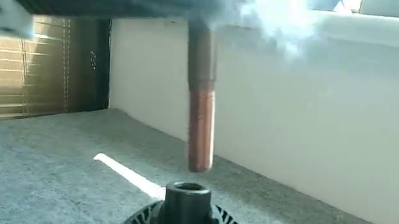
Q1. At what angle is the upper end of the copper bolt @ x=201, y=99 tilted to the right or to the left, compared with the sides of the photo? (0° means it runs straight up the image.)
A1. 0 degrees

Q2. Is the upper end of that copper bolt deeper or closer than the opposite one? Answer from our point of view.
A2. closer

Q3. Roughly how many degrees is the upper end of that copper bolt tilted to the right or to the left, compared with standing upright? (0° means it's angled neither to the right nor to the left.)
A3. 8 degrees left

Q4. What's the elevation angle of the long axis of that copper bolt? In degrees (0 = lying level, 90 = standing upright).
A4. 81 degrees

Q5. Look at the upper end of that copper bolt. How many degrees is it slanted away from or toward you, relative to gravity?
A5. 4 degrees toward

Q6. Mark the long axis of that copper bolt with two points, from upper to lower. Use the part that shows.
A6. x=201, y=19 and x=201, y=171

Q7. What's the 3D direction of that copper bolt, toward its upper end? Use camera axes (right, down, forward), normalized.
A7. [0.00, -0.95, -0.32]

